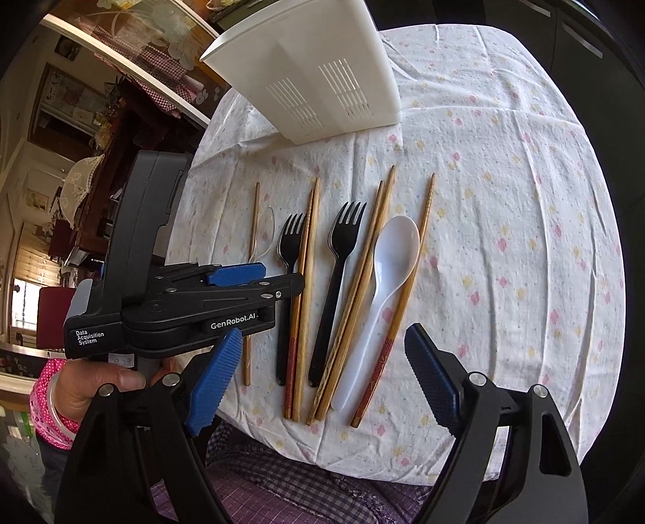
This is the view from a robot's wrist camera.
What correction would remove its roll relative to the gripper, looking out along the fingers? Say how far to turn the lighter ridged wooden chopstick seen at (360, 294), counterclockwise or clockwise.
Turn it CCW by 18 degrees.

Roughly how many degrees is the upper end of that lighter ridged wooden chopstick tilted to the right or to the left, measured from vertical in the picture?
Right by 16 degrees.

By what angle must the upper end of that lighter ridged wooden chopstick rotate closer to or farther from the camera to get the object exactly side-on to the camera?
Turn it closer to the camera by 3 degrees.

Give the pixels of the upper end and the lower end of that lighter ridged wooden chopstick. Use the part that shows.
(392, 165) and (319, 420)

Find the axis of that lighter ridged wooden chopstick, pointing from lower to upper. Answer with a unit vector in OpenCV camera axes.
x=0.28, y=-0.95, z=0.12

